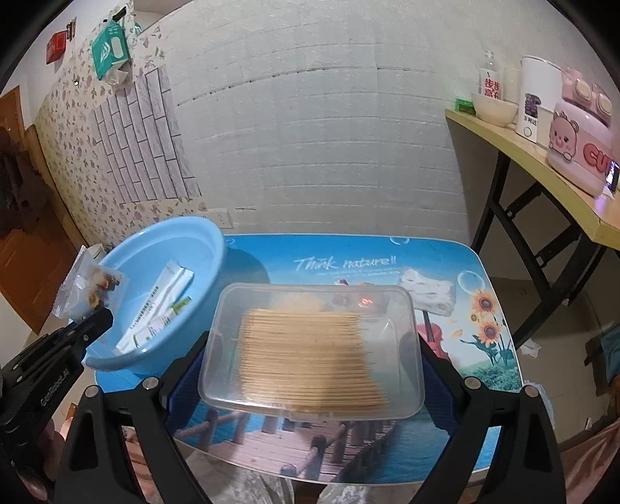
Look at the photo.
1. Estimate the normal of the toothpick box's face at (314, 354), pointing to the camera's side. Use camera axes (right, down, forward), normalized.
[-0.06, -0.67, -0.74]
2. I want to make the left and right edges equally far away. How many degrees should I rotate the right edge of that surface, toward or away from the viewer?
turn it away from the viewer by 3 degrees
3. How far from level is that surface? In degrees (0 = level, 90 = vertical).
9 degrees
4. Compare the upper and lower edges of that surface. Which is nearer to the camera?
lower
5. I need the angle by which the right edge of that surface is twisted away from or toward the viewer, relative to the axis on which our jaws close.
toward by 4 degrees
